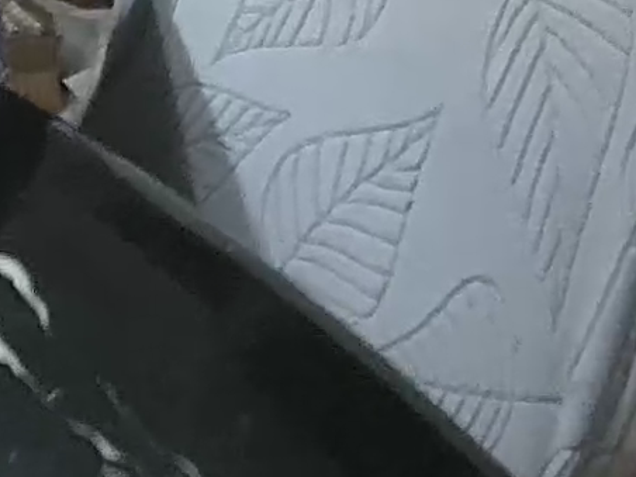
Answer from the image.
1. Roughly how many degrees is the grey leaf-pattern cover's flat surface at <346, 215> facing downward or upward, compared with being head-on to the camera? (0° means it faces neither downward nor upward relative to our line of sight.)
6° up.
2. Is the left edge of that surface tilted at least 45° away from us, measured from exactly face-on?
Nope.
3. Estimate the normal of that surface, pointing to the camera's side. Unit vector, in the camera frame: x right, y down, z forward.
x=-0.49, y=-0.07, z=-0.87
